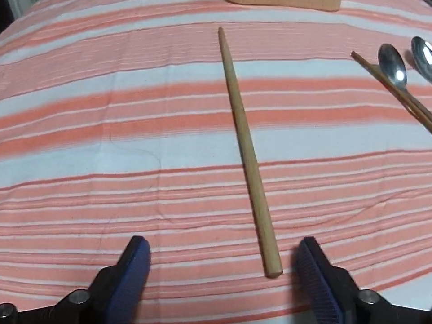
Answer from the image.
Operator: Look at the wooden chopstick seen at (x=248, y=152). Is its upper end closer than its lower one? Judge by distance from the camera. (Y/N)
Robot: N
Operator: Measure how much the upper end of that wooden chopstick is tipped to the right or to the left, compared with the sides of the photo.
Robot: 13° left
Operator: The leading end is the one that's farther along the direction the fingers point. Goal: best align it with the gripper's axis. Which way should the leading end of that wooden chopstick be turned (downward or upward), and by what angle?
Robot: Turn it 38° down
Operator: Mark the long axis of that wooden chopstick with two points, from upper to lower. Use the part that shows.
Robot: (x=218, y=27) and (x=273, y=277)
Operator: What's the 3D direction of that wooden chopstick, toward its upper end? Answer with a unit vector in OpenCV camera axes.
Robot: (-0.09, -0.78, 0.62)
